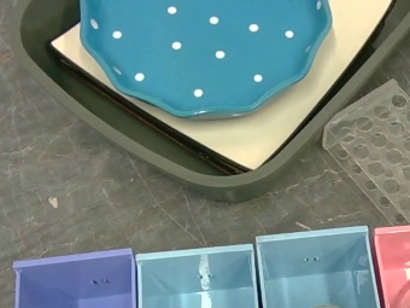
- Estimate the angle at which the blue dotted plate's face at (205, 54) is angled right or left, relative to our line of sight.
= 11 degrees left
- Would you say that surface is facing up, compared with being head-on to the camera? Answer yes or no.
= yes
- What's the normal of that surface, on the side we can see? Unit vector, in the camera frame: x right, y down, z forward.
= (-0.16, -0.49, -0.86)
